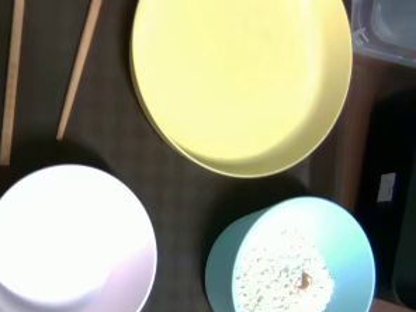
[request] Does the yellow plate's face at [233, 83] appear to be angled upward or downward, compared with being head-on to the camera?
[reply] up
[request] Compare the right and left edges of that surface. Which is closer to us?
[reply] left
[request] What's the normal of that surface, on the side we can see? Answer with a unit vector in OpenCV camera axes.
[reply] (0.58, -0.14, -0.80)
